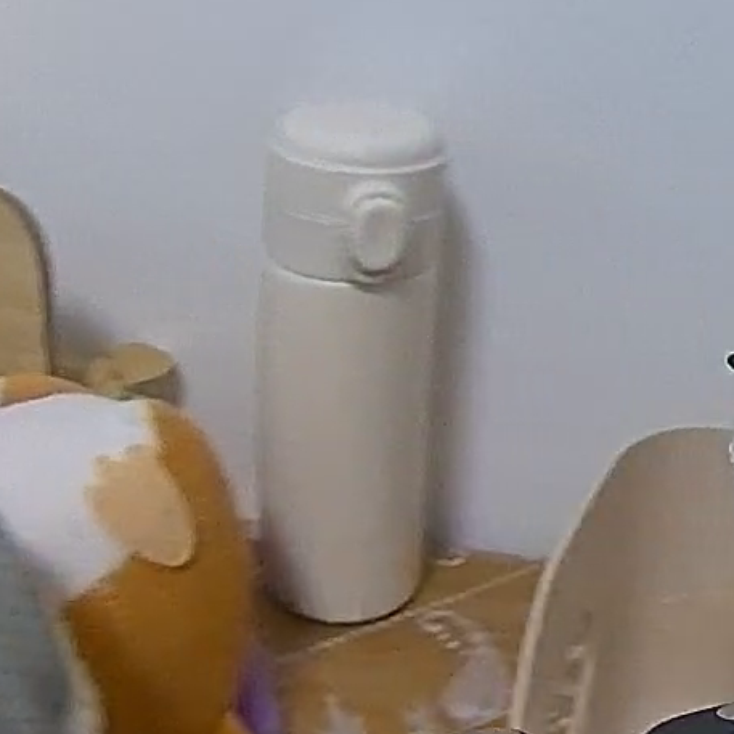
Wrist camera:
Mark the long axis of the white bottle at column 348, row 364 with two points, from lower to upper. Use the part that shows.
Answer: column 348, row 624 and column 370, row 105
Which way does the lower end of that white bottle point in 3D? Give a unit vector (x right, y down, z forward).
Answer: [-0.05, 0.89, 0.46]
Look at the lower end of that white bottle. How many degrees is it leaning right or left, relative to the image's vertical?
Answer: 2° left
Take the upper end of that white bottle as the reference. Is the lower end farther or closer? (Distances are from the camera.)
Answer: Farther
